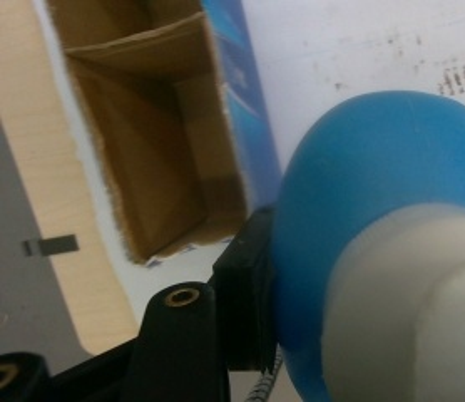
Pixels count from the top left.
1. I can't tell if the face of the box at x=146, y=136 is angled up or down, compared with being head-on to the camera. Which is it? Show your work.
Normal (right, down, forward): x=0.92, y=-0.23, z=-0.32
Result: Up
